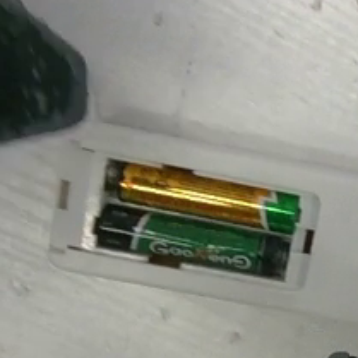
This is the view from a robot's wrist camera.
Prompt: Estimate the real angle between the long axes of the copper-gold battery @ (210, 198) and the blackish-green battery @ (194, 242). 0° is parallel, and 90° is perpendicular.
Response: 2°

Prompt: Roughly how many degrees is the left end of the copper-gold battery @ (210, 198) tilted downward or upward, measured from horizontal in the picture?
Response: up by 12°

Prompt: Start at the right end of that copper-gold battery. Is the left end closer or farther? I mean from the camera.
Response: farther

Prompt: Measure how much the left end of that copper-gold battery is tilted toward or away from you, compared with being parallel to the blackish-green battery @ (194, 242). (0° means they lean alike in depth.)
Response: toward by 1°

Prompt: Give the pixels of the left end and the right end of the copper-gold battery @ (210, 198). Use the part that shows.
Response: (115, 178) and (299, 218)

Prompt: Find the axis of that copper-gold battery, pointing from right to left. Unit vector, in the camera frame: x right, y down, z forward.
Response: x=-0.96, y=-0.20, z=0.21

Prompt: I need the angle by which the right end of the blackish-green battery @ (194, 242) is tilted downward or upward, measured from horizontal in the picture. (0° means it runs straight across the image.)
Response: down by 11°

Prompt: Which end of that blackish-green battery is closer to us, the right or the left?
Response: right

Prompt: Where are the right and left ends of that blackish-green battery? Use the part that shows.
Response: (287, 260) and (95, 222)

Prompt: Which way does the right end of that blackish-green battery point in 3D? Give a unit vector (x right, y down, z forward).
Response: x=0.96, y=0.18, z=-0.23

